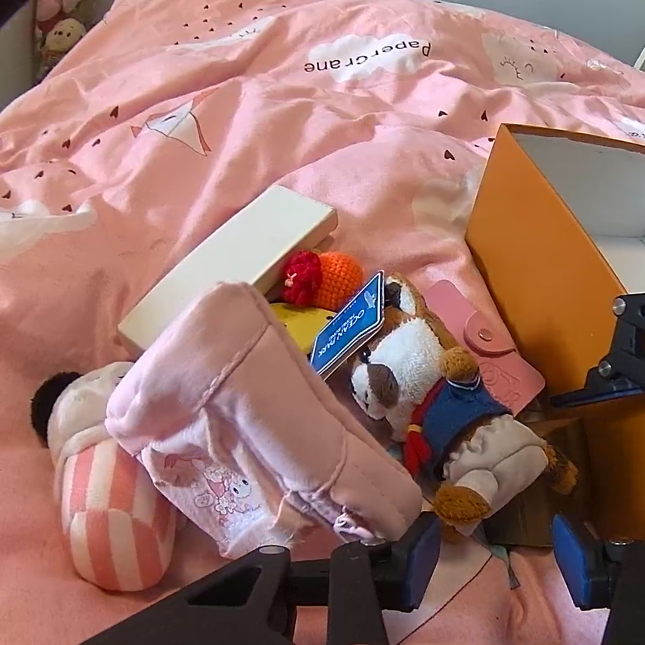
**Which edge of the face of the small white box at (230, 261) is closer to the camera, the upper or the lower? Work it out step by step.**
Normal (right, down, forward): x=-0.03, y=-0.60, z=-0.80
Result: the lower edge

